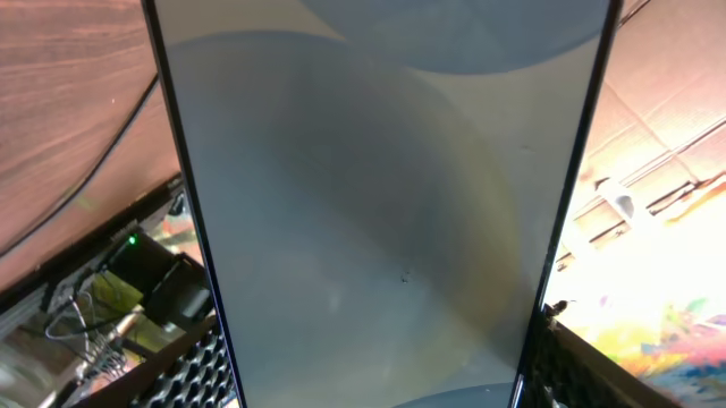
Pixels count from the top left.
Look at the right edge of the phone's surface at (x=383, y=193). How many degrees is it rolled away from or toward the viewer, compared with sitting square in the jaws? 1° away from the viewer
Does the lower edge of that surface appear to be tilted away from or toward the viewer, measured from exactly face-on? away from the viewer
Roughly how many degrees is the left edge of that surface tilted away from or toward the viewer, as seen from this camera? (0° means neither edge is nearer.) 4° toward the viewer
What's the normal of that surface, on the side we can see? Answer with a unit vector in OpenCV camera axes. (0.02, 0.40, -0.92)
